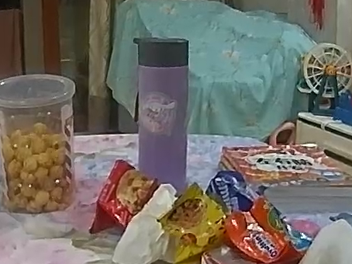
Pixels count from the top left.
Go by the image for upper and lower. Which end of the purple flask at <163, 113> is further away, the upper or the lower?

the lower end

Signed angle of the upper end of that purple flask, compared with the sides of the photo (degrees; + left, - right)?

0

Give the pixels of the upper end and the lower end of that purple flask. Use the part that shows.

<162, 37> and <162, 190>

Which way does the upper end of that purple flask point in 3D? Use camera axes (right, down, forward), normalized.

(0.02, -0.98, -0.22)

